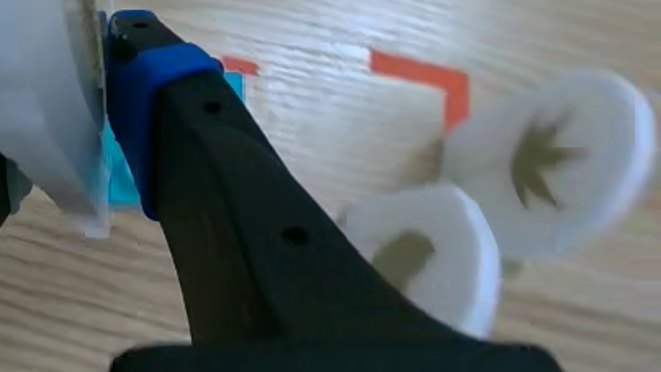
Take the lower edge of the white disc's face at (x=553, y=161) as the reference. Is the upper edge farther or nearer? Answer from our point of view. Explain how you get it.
Normal (right, down, forward): [-0.87, -0.27, -0.42]
Result: Farther.
